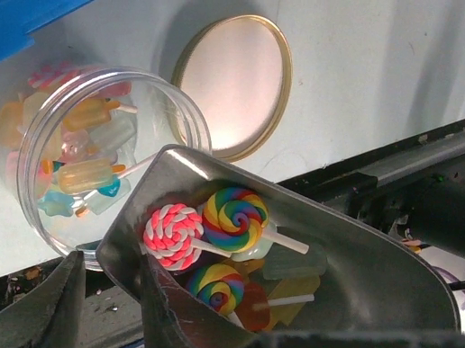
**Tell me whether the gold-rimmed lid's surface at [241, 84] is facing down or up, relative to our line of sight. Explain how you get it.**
Normal (right, down, forward): (0.64, 0.33, -0.70)
Result: Down

